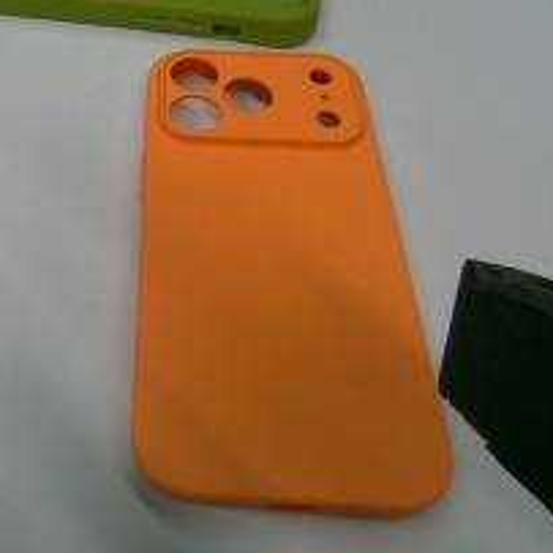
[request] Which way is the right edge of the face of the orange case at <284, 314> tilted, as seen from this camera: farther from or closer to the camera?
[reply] Farther from the camera
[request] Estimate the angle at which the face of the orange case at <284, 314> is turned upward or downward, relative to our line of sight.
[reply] 26 degrees upward
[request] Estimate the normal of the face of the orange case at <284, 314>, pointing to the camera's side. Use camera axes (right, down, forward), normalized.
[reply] [0.19, -0.49, -0.85]
